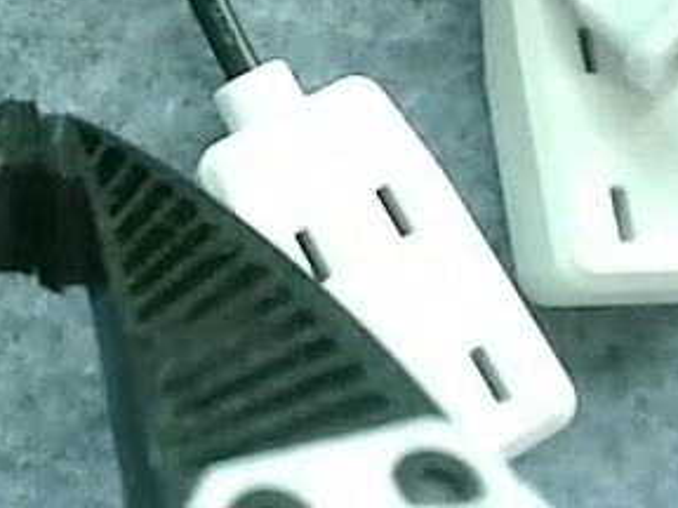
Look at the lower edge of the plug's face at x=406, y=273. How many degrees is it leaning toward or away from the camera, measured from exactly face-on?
7° toward the camera
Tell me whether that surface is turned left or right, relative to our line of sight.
right
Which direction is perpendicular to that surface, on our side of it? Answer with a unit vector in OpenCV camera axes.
[0.17, -0.12, -0.98]
